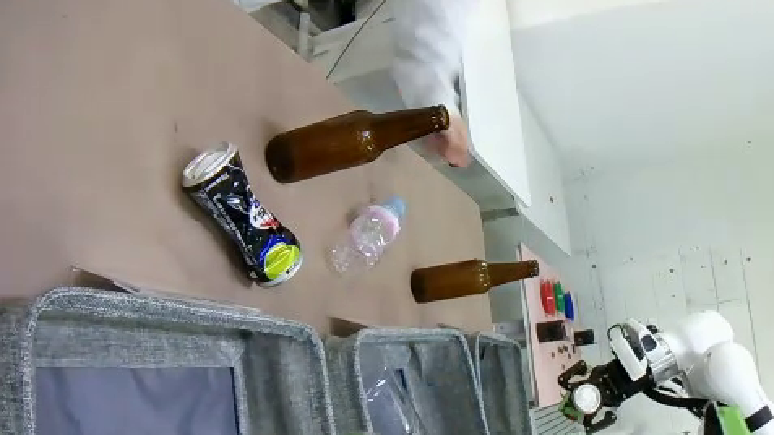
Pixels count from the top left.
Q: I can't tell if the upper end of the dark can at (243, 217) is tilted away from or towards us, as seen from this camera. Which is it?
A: towards
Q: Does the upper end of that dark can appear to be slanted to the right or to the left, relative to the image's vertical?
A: left
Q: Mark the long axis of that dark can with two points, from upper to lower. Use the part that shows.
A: (196, 157) and (291, 276)
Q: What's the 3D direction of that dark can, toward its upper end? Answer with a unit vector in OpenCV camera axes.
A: [-0.41, -0.68, -0.61]
